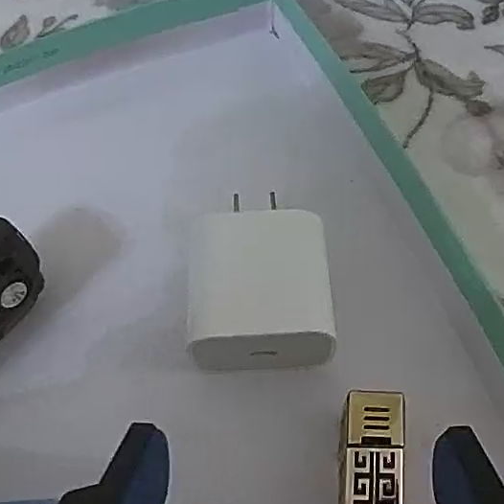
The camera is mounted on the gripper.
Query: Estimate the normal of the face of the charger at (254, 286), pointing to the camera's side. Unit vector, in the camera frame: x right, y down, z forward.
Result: x=0.00, y=-0.53, z=-0.85
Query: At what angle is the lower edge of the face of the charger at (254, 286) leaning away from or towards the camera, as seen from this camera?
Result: Towards the camera by 29 degrees.
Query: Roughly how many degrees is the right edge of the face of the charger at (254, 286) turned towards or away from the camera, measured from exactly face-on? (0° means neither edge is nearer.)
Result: 0 degrees.
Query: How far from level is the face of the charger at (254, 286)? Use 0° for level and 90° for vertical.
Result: 3 degrees.
